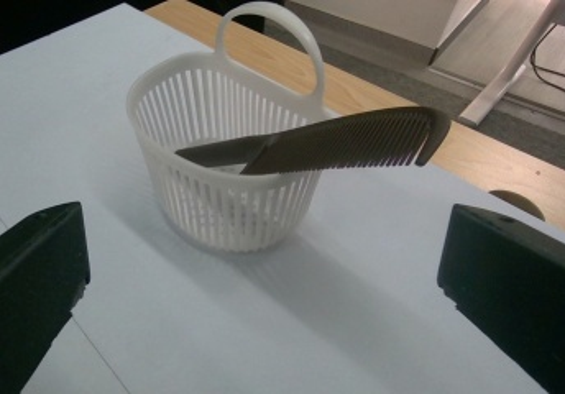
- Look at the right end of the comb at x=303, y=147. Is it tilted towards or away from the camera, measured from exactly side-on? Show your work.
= Ends: right x=449, y=133; left x=177, y=159
Axis, left to right (right, down, forward): (0.73, 0.03, -0.68)
Result: towards
